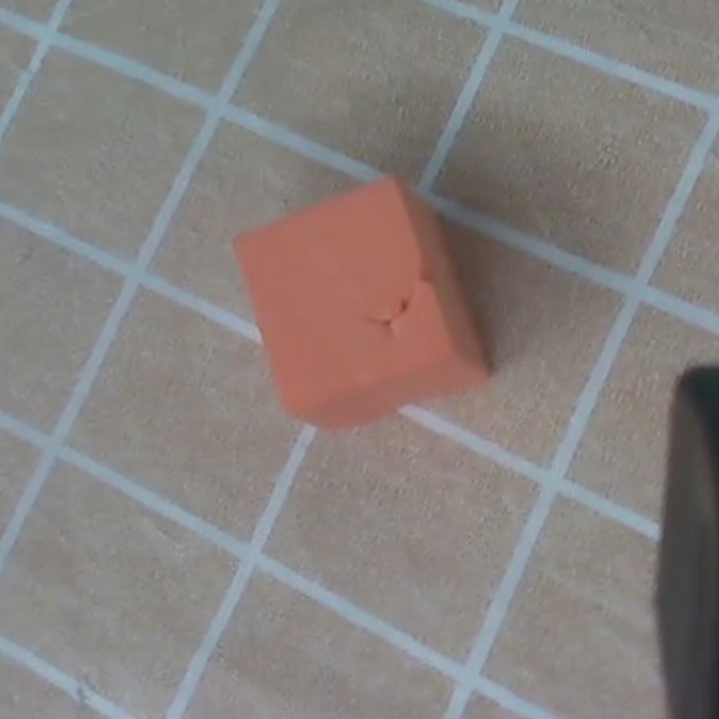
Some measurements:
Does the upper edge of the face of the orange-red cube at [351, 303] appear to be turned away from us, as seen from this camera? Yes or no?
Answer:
Yes
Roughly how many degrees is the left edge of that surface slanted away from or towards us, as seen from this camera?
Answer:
Away by 16°
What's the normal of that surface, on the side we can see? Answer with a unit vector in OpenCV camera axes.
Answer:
x=-0.27, y=-0.11, z=-0.96
